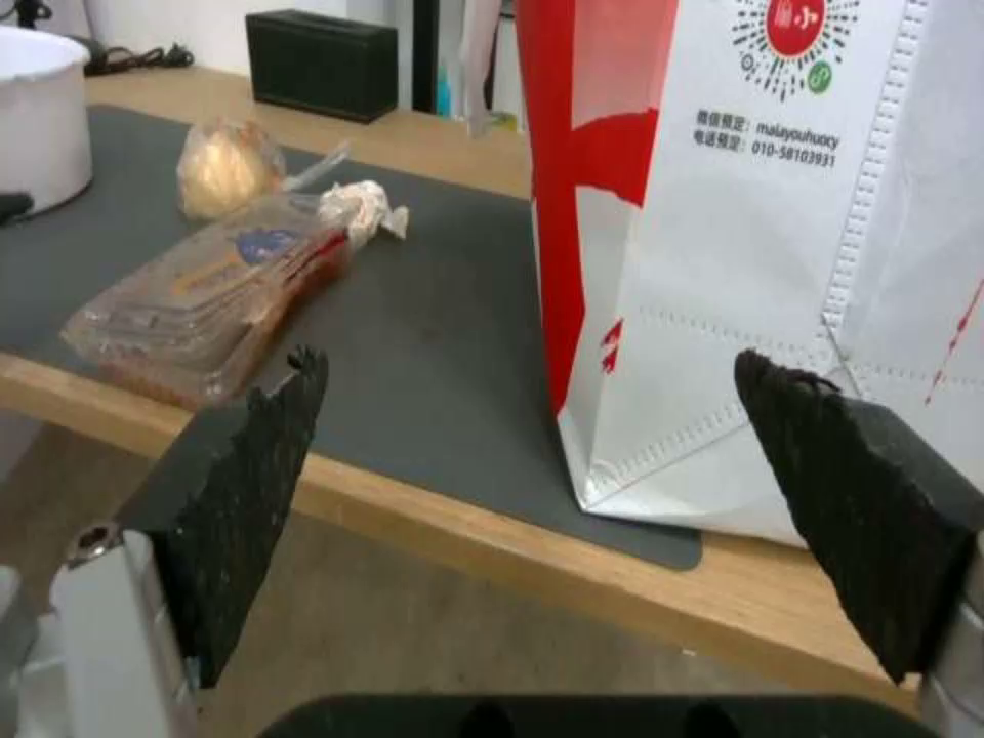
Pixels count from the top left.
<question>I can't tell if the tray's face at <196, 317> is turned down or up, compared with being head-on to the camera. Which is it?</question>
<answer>up</answer>
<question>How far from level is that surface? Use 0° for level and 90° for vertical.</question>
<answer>11 degrees</answer>
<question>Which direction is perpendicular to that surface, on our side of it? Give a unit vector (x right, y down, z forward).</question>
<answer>(0.12, -0.71, -0.70)</answer>
